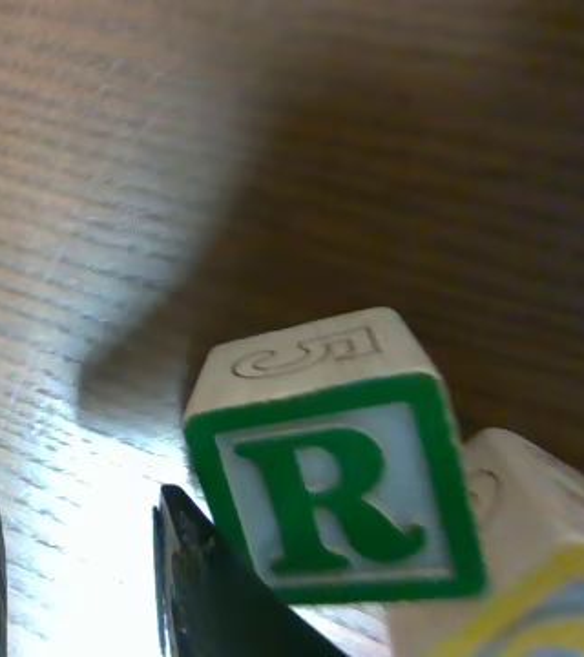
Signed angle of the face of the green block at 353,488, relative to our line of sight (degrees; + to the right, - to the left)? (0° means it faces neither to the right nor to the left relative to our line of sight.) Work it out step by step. Normal (right, down, forward): x=-0.01, y=0.23, z=-0.97
Result: 3
